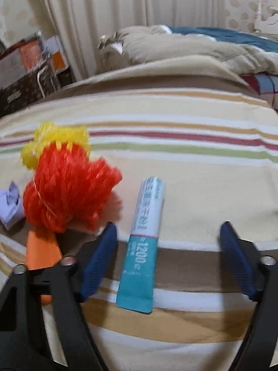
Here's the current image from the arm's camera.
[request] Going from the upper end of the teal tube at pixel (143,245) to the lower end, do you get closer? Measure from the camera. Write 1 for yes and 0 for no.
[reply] 1
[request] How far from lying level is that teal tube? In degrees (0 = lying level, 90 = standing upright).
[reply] 5 degrees.
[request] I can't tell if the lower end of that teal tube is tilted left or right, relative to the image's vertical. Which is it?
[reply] Left.
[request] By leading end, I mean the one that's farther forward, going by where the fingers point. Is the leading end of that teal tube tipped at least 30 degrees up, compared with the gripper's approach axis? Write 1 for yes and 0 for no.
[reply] 1
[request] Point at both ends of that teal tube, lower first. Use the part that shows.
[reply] (133,311) and (155,177)
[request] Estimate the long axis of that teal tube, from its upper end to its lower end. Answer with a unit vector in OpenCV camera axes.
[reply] x=-0.20, y=0.86, z=-0.48
